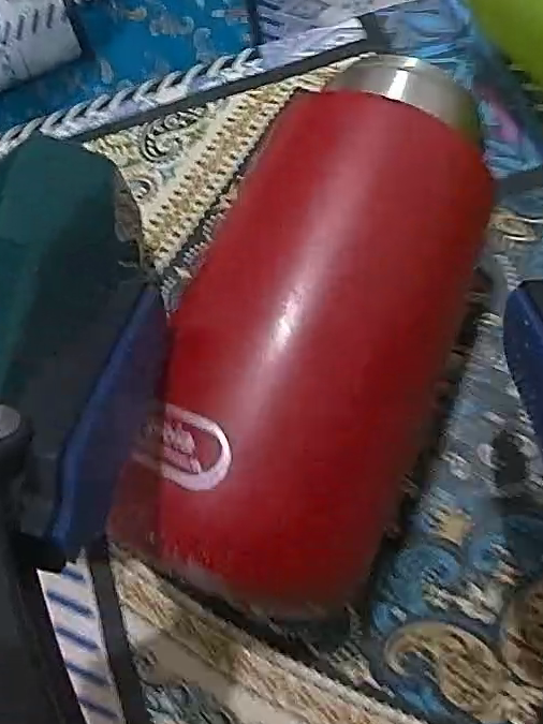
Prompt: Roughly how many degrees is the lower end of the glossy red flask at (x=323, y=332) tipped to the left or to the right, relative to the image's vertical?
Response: 20 deg to the left

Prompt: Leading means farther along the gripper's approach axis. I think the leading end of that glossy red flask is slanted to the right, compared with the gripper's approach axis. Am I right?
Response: Yes

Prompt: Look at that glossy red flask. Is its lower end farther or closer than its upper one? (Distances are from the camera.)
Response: Closer

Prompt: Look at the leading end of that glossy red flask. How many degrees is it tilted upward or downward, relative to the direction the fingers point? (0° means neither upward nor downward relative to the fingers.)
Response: 38 deg upward

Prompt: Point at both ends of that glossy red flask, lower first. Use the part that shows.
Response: (x=223, y=597) and (x=417, y=60)

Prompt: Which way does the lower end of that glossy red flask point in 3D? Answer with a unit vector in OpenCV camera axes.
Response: (-0.35, 0.91, -0.24)

